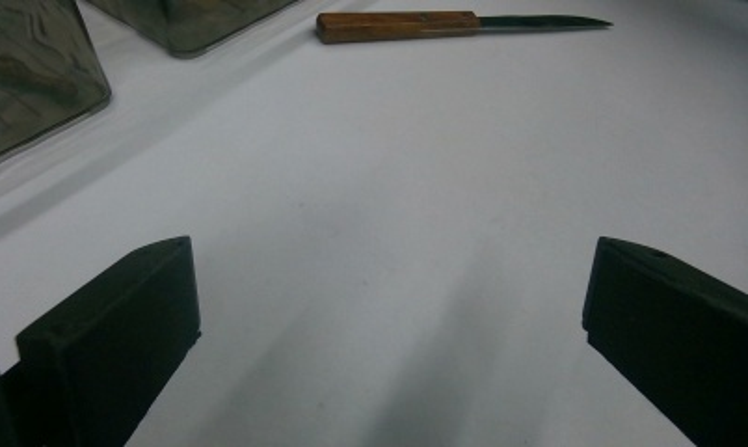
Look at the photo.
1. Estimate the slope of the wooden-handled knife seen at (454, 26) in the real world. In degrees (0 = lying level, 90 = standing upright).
2°.
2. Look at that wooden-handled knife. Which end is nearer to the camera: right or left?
Left.
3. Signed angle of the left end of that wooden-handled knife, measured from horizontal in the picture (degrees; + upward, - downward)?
-2
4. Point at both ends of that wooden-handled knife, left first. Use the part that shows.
(317, 30) and (612, 21)
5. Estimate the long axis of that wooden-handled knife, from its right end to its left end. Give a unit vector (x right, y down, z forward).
[-0.91, 0.19, -0.38]
